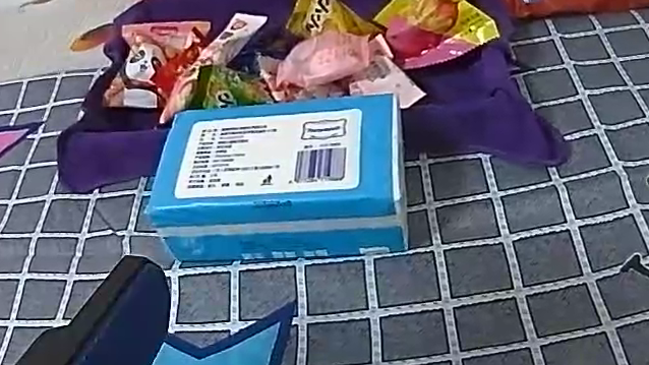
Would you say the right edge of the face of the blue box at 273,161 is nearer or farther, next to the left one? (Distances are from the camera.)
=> nearer
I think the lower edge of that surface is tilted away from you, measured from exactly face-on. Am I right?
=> no
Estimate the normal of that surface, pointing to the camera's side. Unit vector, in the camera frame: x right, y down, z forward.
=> x=-0.20, y=-0.61, z=-0.76
